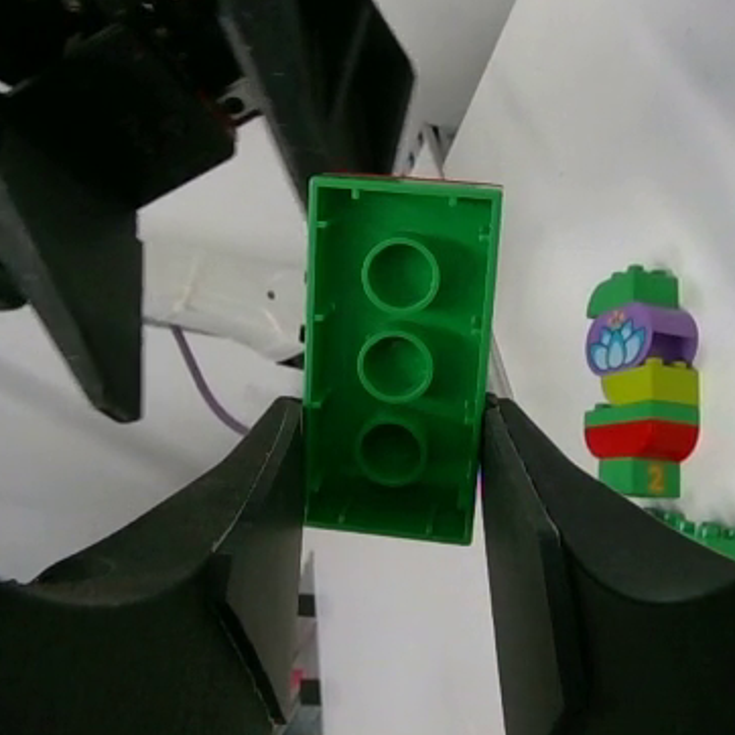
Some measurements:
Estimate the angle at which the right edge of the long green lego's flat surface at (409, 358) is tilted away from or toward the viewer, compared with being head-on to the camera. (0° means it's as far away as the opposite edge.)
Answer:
Toward the viewer by 8 deg
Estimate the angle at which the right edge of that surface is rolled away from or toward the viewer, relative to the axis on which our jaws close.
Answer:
Toward the viewer by 8 deg
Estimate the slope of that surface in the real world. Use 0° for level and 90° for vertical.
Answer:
66 deg
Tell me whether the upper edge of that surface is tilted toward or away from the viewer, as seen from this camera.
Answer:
Toward the viewer
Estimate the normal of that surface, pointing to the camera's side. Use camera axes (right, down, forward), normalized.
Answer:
x=-0.18, y=0.26, z=-0.95
